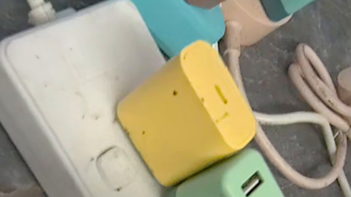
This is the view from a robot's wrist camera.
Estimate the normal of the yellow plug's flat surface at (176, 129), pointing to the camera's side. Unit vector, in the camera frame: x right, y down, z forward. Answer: x=-0.53, y=0.31, z=-0.79
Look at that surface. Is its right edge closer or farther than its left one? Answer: closer
